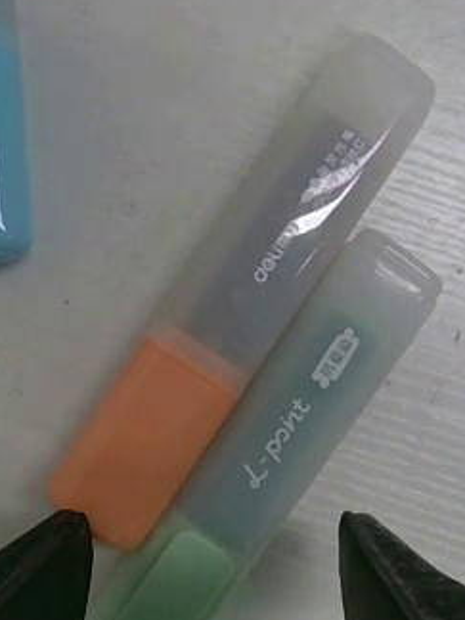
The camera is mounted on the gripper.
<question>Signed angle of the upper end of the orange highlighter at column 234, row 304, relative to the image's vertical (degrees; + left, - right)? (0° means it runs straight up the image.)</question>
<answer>-34</answer>
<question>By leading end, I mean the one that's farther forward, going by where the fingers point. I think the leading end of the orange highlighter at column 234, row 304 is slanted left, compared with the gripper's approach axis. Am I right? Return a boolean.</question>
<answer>false</answer>
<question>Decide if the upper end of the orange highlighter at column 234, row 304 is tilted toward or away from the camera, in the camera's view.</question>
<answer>away</answer>
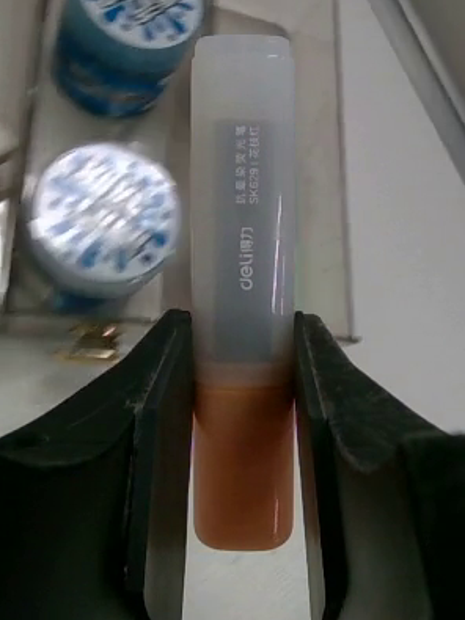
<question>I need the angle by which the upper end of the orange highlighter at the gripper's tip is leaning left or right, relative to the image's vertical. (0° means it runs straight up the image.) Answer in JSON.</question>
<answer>{"direction": "none", "degrees": 0}</answer>
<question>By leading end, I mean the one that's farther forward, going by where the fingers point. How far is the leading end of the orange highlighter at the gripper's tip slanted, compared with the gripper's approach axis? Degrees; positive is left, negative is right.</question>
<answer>0</answer>
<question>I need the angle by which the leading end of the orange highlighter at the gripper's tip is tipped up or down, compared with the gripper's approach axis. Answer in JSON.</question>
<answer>{"direction": "up", "degrees": 36}</answer>
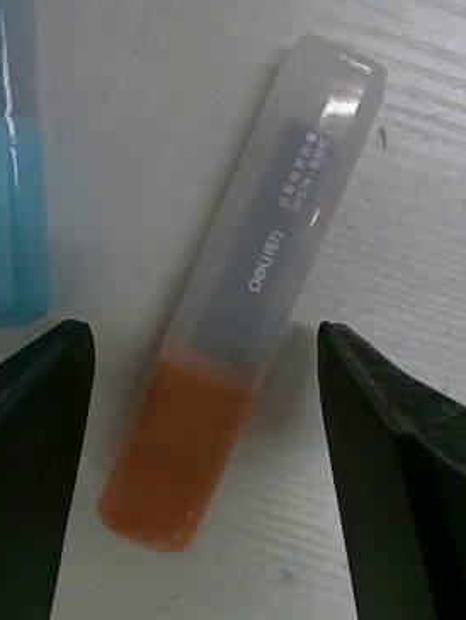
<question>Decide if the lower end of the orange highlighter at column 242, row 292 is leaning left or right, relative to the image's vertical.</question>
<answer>left</answer>
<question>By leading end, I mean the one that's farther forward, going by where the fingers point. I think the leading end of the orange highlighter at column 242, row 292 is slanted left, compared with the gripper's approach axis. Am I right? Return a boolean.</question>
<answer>false</answer>
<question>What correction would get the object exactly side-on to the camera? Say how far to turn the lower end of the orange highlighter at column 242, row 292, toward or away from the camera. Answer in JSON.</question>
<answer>{"turn": "none", "degrees": 0}</answer>
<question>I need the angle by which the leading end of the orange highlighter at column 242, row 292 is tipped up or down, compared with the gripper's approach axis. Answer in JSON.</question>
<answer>{"direction": "up", "degrees": 36}</answer>
